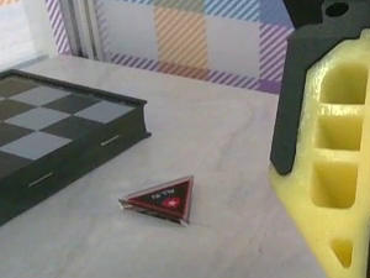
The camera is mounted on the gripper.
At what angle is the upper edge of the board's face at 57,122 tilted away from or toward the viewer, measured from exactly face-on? 65 degrees away from the viewer
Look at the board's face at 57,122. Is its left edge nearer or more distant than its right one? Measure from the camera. more distant
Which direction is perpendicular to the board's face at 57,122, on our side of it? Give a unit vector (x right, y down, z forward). x=-0.07, y=-0.88, z=-0.47
